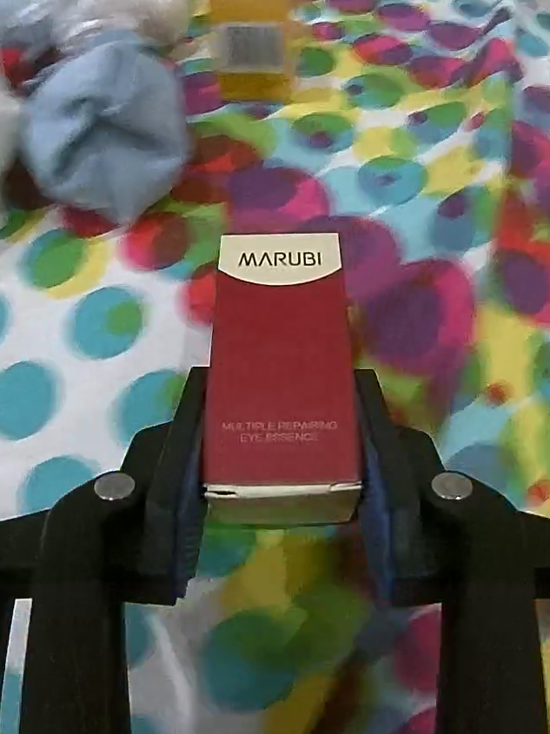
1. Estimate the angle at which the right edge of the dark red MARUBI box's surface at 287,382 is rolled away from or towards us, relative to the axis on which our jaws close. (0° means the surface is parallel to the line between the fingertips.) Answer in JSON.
{"direction": "towards", "degrees": 4}
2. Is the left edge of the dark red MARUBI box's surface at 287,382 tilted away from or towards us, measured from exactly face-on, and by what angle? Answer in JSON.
{"direction": "away", "degrees": 4}
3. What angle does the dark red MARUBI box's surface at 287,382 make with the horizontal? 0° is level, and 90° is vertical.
4 degrees
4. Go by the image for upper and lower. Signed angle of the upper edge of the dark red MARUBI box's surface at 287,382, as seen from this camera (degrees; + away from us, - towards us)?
27
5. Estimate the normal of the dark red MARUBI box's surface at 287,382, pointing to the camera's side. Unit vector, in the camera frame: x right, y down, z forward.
(-0.08, -0.48, -0.87)
